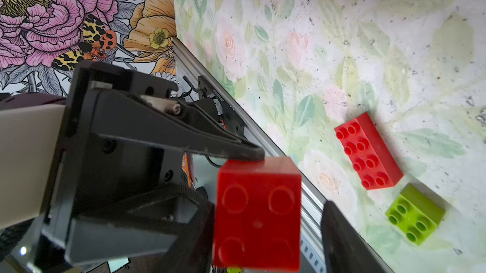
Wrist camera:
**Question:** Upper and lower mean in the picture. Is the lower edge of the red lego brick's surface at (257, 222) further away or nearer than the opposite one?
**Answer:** Further away

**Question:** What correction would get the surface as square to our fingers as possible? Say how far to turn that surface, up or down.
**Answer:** Turn it down by 29°

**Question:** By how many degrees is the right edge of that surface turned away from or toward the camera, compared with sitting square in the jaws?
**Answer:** Toward by 1°

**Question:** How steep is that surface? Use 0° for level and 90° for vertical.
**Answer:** 54°

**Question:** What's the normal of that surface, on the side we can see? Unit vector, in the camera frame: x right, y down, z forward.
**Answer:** x=-0.14, y=0.16, z=-0.98

